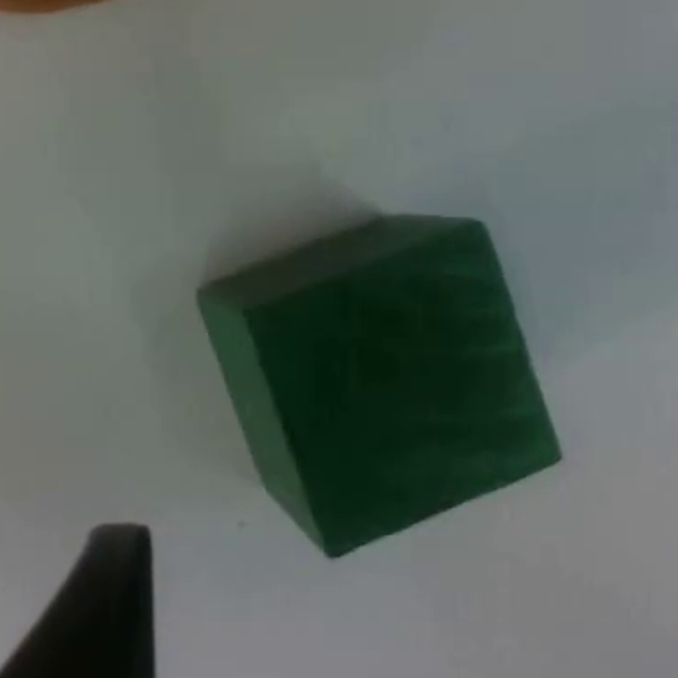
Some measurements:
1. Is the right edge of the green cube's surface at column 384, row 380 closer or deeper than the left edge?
Deeper.
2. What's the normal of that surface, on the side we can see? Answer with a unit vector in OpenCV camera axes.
[0.24, 0.08, -0.97]
